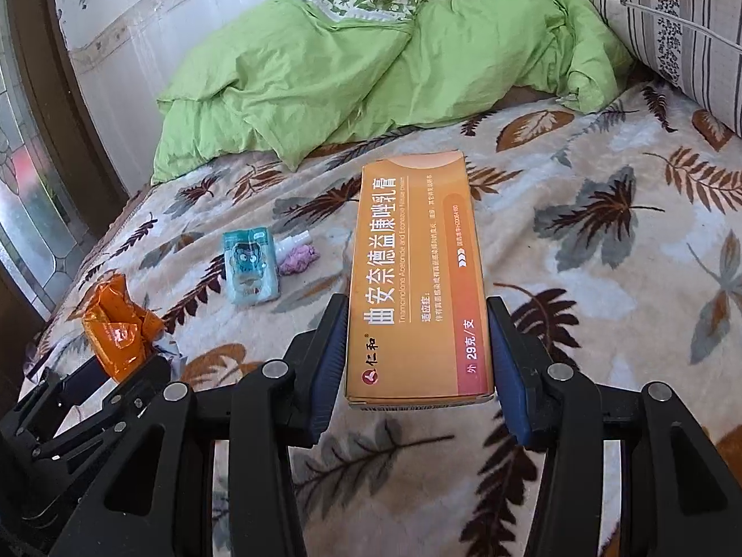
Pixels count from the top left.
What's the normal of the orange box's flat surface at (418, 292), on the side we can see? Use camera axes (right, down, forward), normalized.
(-0.16, -0.49, -0.86)
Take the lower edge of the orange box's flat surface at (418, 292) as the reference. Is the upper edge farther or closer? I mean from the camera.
Farther
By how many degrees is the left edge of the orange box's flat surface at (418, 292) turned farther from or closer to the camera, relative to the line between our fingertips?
Farther from the camera by 4 degrees
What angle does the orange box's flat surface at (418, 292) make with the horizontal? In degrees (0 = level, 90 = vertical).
17 degrees
